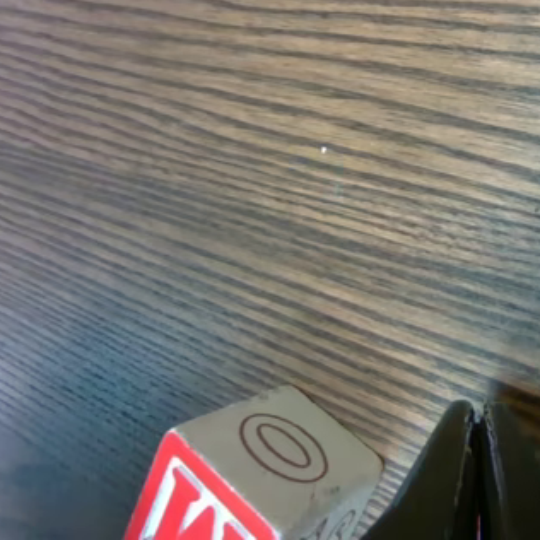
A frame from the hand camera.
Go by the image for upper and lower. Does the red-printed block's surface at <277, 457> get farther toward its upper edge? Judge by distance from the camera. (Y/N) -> Y
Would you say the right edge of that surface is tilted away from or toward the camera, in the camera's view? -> away from the camera
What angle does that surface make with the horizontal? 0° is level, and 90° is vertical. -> 89 degrees
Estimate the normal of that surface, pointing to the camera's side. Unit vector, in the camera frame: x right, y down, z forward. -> (0.35, -0.85, -0.40)
